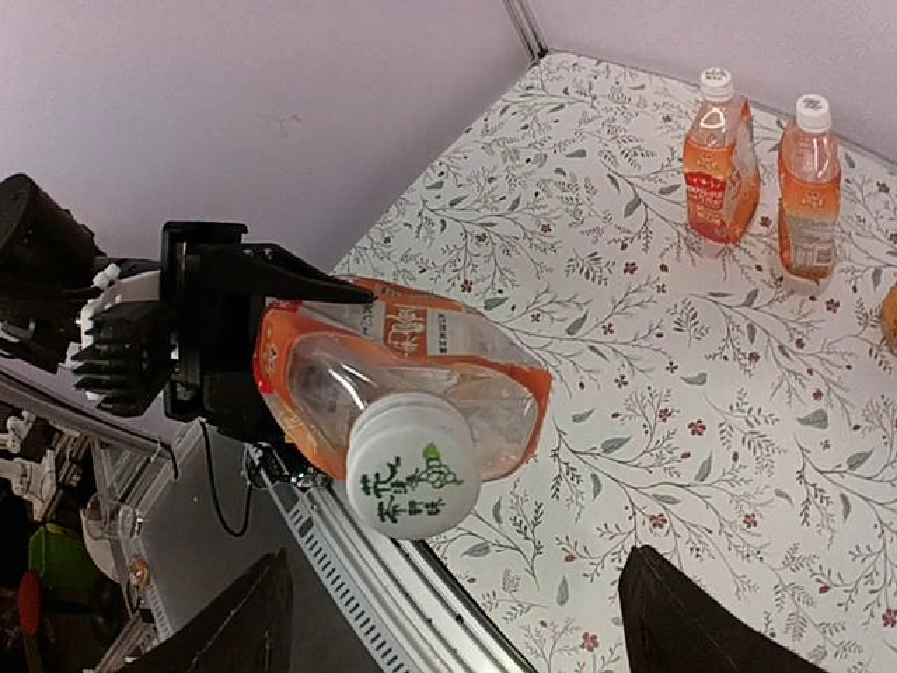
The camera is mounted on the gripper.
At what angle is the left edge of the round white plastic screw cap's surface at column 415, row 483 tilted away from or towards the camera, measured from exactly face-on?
Towards by 5 degrees
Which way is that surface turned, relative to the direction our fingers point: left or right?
Right
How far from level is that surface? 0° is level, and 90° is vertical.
49 degrees
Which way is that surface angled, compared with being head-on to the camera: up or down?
Down
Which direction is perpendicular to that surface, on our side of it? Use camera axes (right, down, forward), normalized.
(0.14, 0.15, -0.98)
